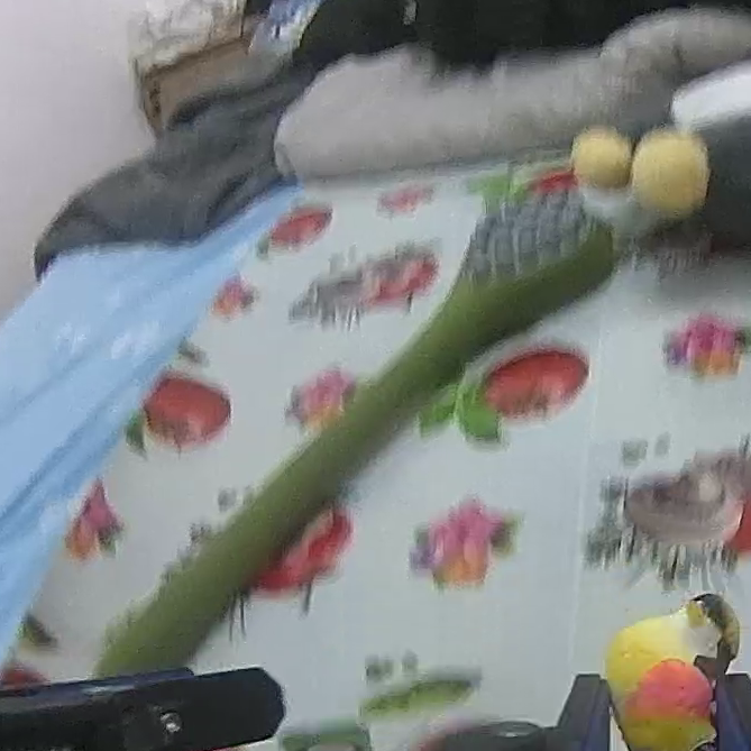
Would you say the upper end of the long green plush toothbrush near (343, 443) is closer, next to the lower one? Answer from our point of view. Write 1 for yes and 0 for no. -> 0
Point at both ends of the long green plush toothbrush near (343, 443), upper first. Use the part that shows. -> (593, 211) and (117, 694)
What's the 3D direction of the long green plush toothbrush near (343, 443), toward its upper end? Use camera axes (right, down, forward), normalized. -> x=0.67, y=-0.62, z=0.41
